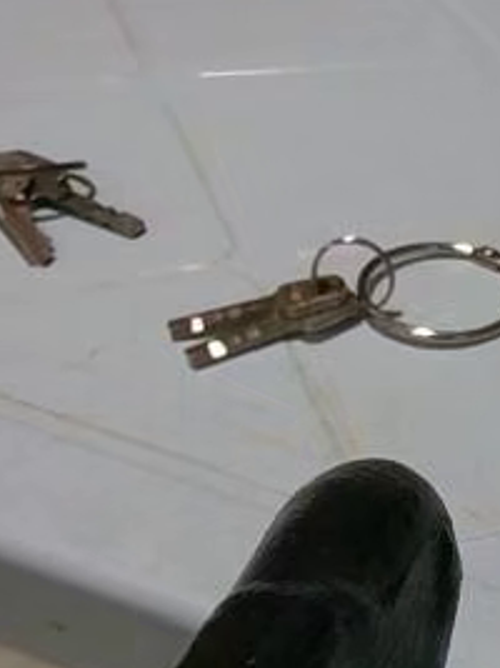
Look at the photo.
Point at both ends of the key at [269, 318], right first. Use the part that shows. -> [359, 291] and [175, 346]
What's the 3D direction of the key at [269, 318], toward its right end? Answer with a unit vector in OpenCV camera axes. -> [0.94, -0.33, 0.06]
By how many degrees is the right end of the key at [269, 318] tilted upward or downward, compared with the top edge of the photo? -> Up by 17 degrees
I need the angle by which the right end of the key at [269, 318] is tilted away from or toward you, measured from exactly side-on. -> Away by 5 degrees
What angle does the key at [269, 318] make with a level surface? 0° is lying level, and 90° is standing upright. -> 5 degrees
